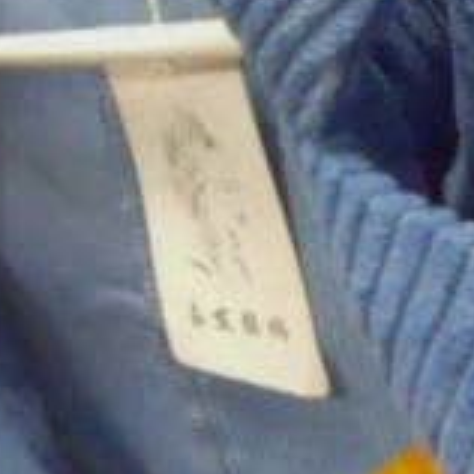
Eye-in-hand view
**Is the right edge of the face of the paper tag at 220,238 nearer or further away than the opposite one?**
Nearer.

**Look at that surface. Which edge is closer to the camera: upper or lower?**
Upper.

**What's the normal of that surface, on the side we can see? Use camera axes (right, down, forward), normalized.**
(-0.67, 0.30, -0.68)

